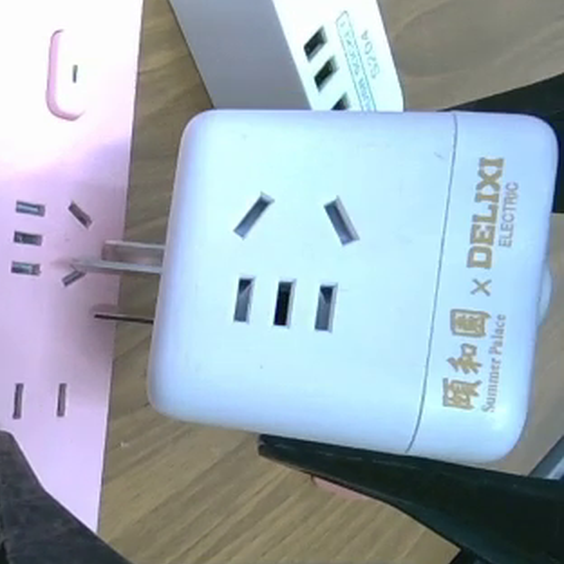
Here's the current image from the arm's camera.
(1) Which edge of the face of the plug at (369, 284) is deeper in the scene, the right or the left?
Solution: the right edge
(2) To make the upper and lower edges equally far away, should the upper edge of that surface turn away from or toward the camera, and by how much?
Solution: turn it toward the camera by 11°
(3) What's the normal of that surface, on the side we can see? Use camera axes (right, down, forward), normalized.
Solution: (0.10, -0.19, -0.98)
